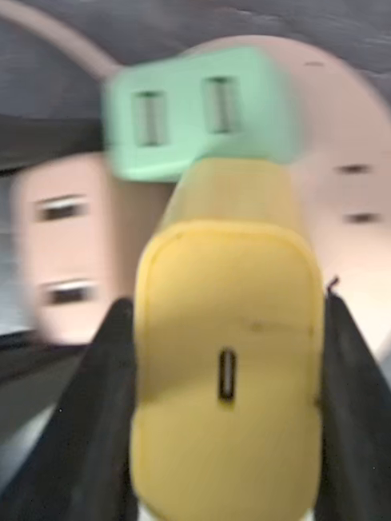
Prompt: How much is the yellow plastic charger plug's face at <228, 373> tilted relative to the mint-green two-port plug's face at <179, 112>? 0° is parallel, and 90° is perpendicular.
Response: 8 degrees

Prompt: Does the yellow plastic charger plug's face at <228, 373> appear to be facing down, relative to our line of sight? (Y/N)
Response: Y

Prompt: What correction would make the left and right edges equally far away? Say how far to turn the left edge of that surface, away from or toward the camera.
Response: turn it toward the camera by 3 degrees

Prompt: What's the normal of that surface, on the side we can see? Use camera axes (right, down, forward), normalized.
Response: (-0.11, 0.25, -0.96)

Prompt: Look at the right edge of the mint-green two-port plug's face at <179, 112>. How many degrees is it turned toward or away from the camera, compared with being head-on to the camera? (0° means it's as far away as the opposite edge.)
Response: toward the camera by 13 degrees

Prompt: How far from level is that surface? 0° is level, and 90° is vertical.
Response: 4 degrees

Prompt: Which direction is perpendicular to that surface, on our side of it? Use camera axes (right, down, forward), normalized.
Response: (-0.19, 0.14, -0.97)

